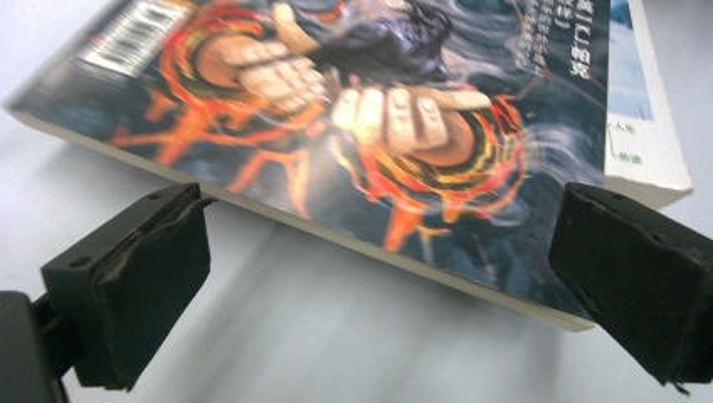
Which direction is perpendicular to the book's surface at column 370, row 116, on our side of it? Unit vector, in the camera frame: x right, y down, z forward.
(0.12, -0.43, -0.89)
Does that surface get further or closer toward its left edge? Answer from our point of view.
closer
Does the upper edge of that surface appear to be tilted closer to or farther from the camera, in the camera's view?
farther
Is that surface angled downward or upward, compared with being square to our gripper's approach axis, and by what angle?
43 degrees up
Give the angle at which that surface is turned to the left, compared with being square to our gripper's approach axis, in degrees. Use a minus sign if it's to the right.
-9
